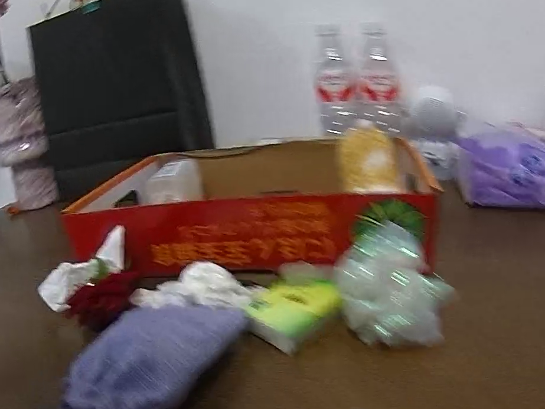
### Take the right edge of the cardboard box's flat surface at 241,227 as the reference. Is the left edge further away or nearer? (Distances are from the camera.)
further away

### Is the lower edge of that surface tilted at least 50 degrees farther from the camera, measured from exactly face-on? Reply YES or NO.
NO

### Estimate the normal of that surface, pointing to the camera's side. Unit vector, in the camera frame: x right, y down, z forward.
x=-0.15, y=0.37, z=-0.92

